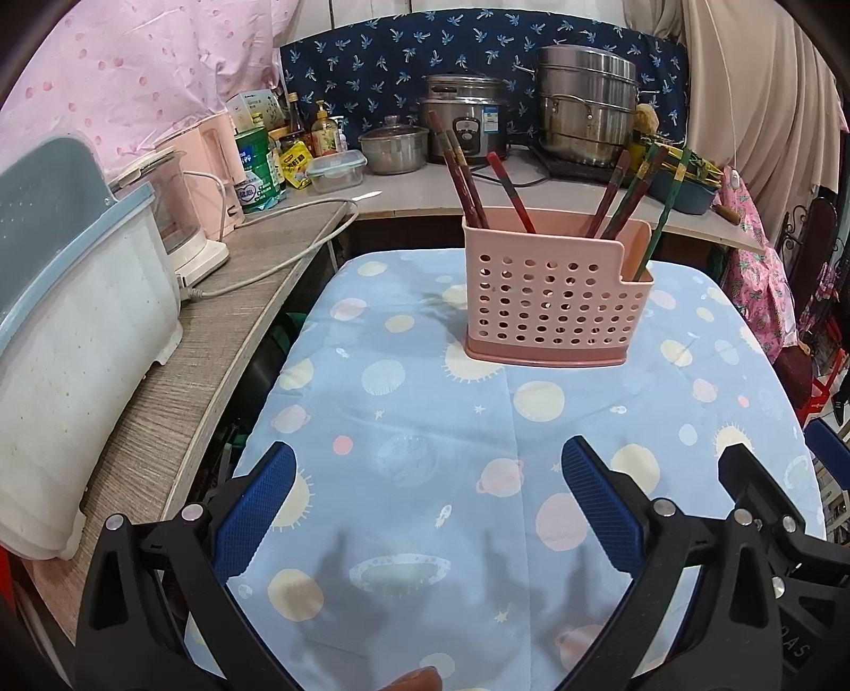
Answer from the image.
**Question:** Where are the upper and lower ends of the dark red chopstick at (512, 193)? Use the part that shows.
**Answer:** (489, 152) and (532, 234)

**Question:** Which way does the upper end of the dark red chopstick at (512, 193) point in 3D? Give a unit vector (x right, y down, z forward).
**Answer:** (-0.54, -0.44, -0.72)

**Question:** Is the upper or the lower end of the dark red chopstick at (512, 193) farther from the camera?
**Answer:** the lower end

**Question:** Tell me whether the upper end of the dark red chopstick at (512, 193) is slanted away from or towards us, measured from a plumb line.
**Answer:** towards us

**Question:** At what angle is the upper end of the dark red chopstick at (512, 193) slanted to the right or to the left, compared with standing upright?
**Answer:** 25° to the left

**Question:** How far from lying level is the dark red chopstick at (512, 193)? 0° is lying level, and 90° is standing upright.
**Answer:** 60°

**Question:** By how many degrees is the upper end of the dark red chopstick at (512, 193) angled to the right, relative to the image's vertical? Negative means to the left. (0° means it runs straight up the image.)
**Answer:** -28

